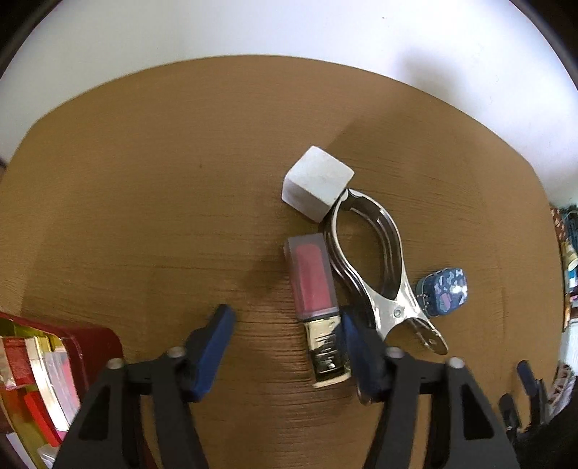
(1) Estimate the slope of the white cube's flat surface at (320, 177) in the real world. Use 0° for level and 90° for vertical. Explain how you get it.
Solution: Normal (right, down, forward): (0.08, -0.25, -0.96)
Up: (0.10, -0.31, -0.95)
Result: 4 degrees.
